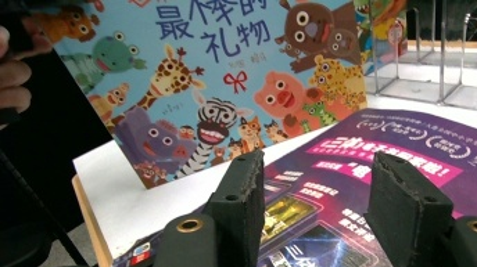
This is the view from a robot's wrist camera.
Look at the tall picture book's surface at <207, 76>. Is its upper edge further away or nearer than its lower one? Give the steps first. Normal (right, down, forward): [0.08, 0.37, -0.92]
Result: Nearer.
